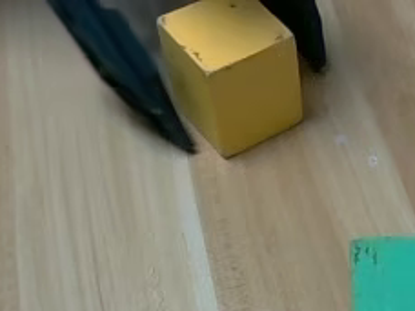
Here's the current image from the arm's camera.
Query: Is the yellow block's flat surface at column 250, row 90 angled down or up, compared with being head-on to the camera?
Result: Down
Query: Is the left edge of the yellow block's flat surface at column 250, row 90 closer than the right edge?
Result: Yep
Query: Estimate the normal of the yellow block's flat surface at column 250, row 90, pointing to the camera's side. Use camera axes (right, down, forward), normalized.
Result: (0.45, 0.50, -0.74)
